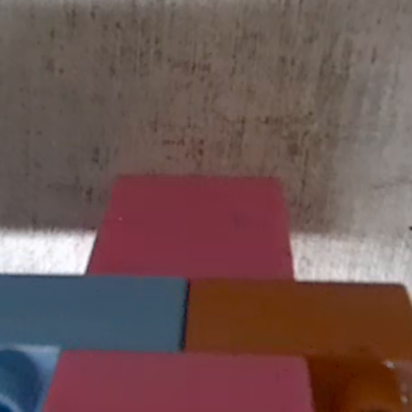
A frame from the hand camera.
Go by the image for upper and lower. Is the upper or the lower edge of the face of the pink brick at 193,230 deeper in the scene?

Upper.

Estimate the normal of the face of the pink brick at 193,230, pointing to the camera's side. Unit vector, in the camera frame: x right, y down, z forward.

x=0.02, y=-0.91, z=-0.41

